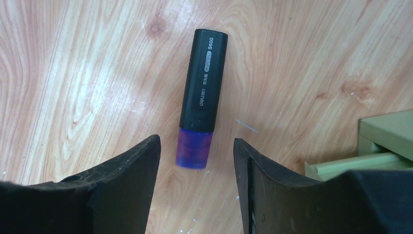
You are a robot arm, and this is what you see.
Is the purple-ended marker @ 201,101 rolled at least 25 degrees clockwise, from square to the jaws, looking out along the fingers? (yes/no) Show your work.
Ends: upper 214,31; lower 188,168
Axis, lower to upper (right, down, forward): [0.19, -0.96, -0.23]
Fingers: [0.00, -0.77, 0.64]
Result: No.
